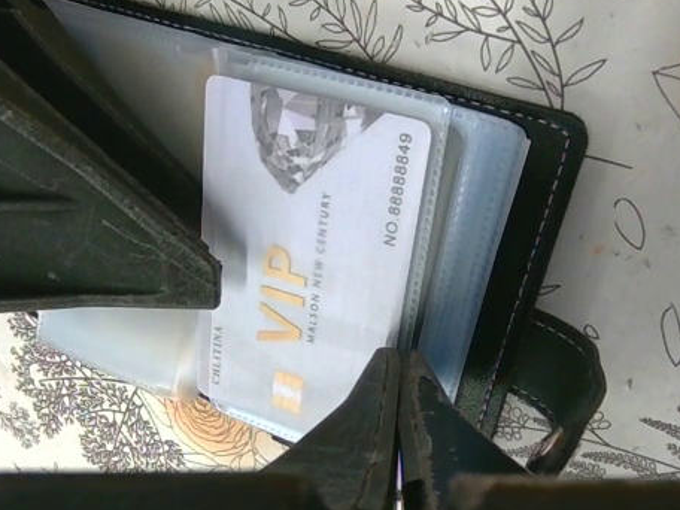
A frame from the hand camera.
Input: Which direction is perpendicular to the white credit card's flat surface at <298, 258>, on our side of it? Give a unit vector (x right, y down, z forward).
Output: (-0.43, 0.27, -0.86)
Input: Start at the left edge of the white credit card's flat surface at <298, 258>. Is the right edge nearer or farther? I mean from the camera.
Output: nearer
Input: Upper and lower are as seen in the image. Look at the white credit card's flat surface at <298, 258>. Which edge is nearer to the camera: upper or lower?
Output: upper
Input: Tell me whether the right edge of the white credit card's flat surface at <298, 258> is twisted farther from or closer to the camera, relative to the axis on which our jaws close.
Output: closer
